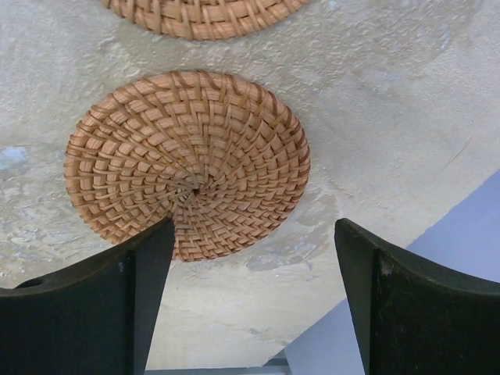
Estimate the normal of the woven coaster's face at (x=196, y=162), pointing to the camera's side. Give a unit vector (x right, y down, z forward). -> (0.19, 0.62, -0.76)
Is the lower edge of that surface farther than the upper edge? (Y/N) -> Y
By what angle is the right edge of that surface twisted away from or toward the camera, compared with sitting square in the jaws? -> 12° away
